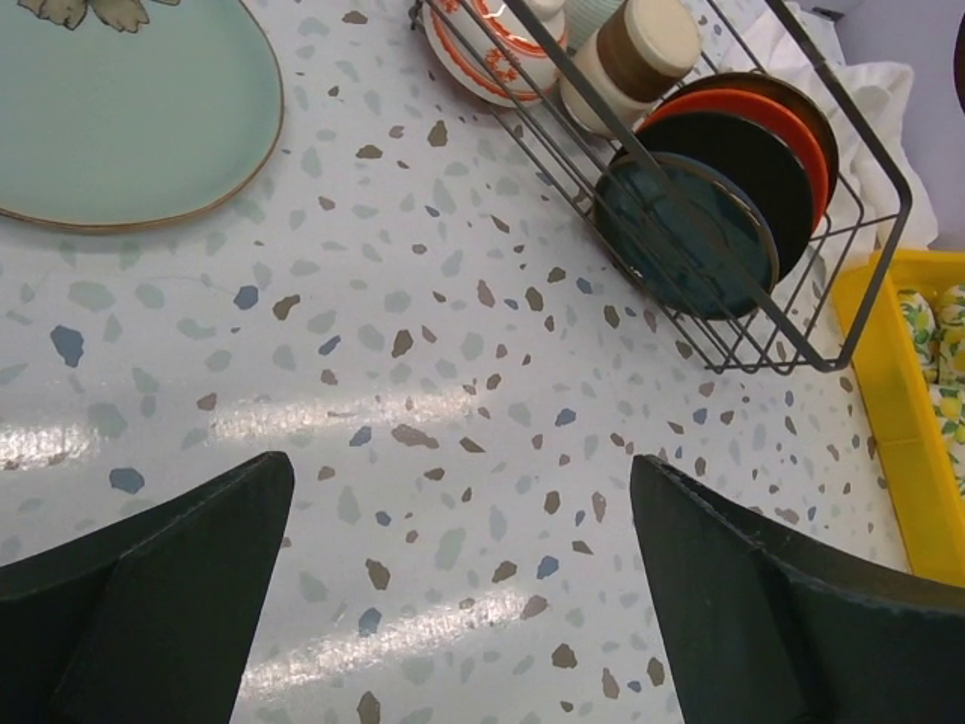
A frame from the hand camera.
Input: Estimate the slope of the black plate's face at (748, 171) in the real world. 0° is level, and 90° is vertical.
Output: 78°
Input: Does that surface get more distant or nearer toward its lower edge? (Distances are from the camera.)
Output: more distant
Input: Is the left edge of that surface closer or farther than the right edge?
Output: farther
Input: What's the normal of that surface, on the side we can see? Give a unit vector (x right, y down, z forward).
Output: [-0.47, 0.60, -0.65]
